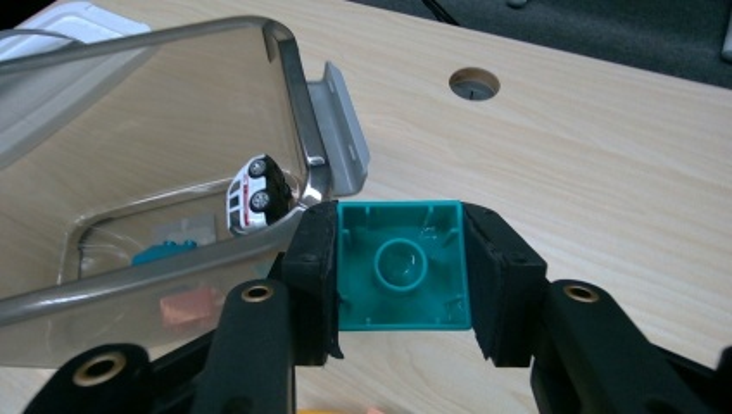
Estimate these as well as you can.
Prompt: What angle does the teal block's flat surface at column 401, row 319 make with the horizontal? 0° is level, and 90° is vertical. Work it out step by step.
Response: Normal (right, down, forward): [-0.04, -0.32, -0.95]
Up: [-0.04, -0.52, -0.85]
Result: 13°

